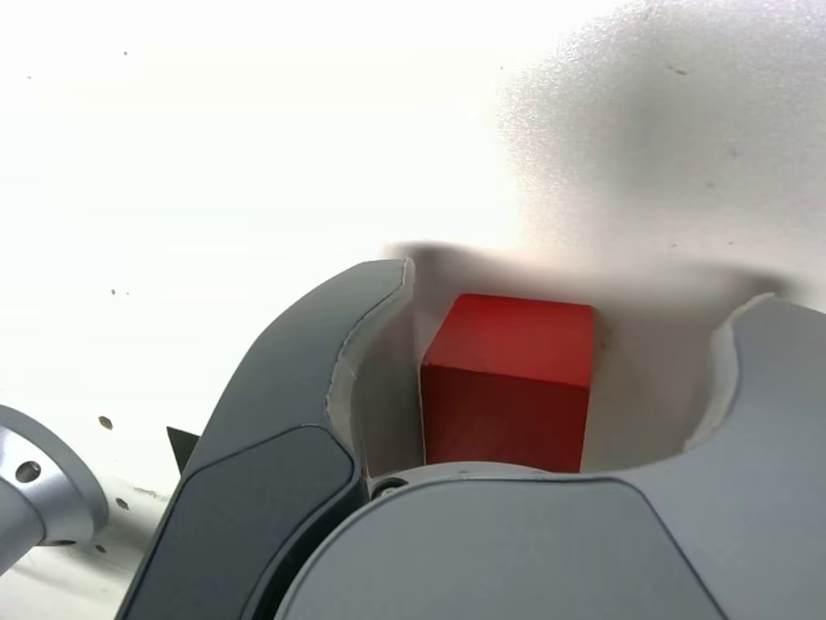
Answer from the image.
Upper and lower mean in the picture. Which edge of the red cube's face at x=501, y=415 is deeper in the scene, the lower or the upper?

Lower.

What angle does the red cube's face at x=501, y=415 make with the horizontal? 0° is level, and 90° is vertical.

6°.

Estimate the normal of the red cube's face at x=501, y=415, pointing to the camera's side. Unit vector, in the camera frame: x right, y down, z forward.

[-0.25, 0.40, -0.88]

